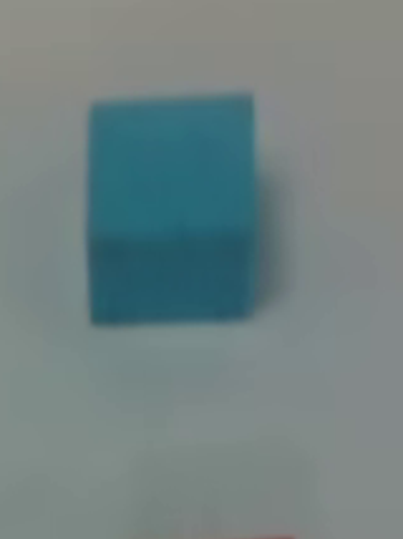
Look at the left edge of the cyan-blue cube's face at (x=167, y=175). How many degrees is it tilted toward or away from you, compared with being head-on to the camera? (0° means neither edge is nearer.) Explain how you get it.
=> Normal (right, down, forward): (0.04, -0.58, -0.81)
Result: 1° toward
